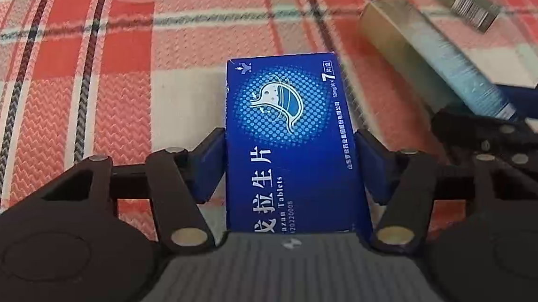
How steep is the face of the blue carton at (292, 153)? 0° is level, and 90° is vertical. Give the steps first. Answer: Normal (right, down, forward): [-0.06, -0.38, -0.92]
Up: [0.09, -0.42, -0.91]
Result: 9°.
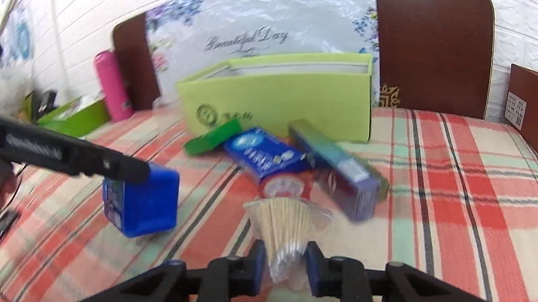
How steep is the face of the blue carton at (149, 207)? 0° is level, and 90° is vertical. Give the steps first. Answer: Normal (right, down, forward): [0.78, 0.20, -0.59]
Up: [-0.14, -0.86, -0.49]
Result: 90°.
